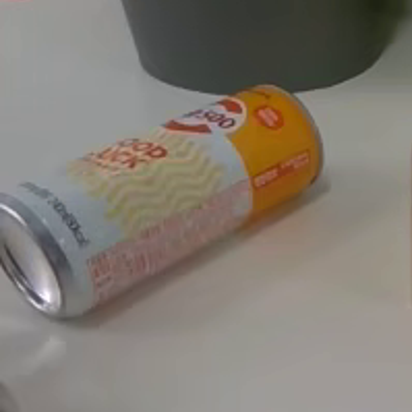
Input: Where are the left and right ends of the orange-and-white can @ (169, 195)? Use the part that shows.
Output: (10, 277) and (312, 121)
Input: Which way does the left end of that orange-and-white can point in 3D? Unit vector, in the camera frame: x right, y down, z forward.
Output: x=-0.75, y=0.44, z=-0.49
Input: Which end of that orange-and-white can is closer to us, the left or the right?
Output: left
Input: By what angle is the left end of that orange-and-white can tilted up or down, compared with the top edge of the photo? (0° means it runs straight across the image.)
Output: 27 degrees down
